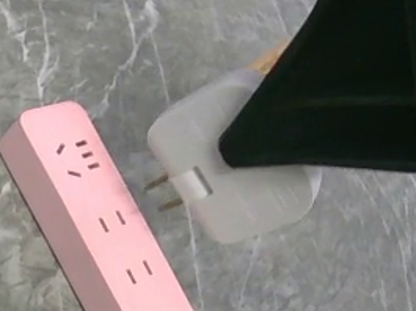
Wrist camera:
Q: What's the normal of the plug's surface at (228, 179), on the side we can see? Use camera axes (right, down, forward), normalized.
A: [-0.24, 0.37, -0.90]
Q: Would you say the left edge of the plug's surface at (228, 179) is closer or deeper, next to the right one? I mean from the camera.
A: deeper
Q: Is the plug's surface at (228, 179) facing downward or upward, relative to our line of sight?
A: downward
